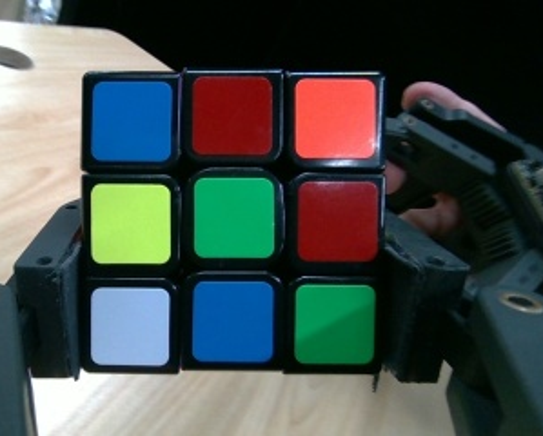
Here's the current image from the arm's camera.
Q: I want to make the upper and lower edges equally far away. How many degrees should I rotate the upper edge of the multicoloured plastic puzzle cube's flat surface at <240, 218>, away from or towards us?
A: turn it away from us by 2°
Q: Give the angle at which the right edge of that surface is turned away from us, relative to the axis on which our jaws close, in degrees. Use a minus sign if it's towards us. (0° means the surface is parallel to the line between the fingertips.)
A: -3
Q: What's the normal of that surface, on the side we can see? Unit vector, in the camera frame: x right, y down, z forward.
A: (0.17, 0.03, -0.98)
